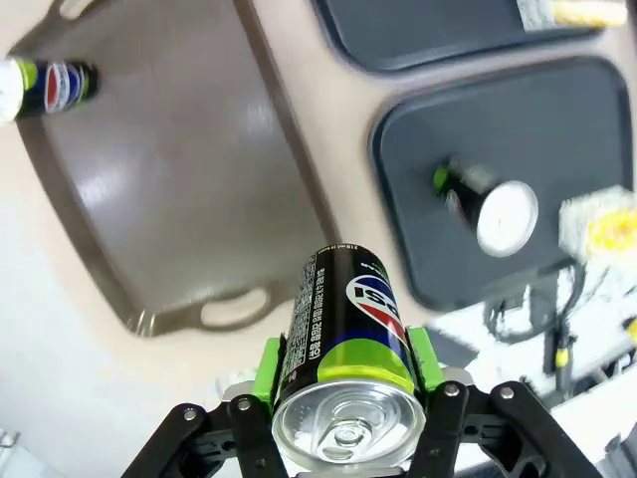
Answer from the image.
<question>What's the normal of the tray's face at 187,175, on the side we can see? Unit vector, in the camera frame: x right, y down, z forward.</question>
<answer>(0.02, 0.43, -0.90)</answer>
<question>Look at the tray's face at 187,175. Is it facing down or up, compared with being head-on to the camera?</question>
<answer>Down</answer>
